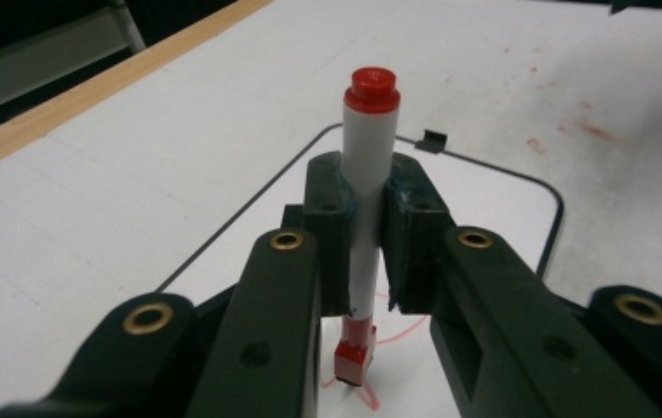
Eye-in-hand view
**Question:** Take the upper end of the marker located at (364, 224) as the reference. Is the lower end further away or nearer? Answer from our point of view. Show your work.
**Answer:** Ends: lower (356, 385); upper (372, 68)
Axis, upper to lower (right, down, forward): (0.00, 0.86, 0.50)
Result: Further away.

